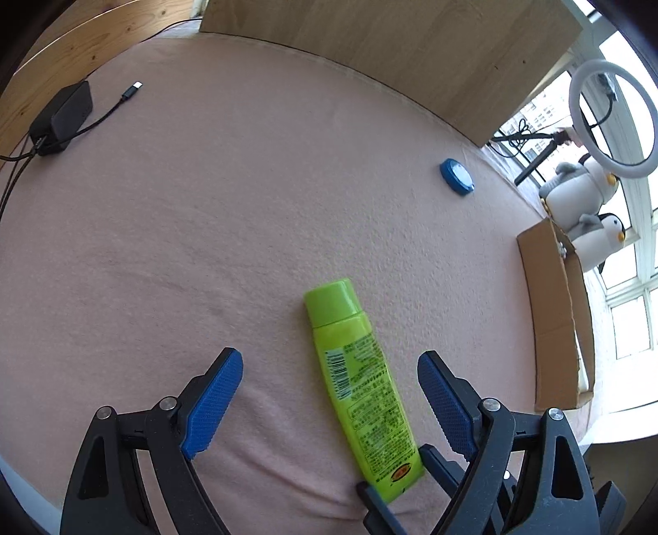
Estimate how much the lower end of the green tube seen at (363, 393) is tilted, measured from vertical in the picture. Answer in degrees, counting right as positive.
19
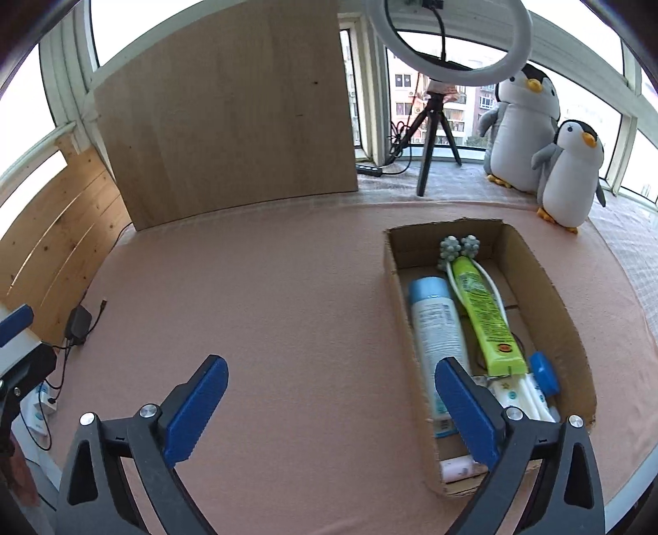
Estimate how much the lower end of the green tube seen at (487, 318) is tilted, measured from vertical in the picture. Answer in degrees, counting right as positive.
24
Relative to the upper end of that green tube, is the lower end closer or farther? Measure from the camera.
Closer
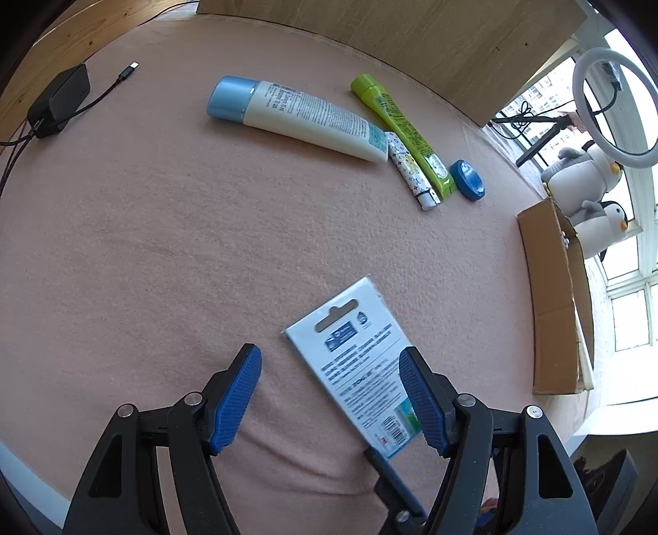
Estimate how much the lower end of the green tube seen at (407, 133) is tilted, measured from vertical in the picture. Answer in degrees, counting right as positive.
39
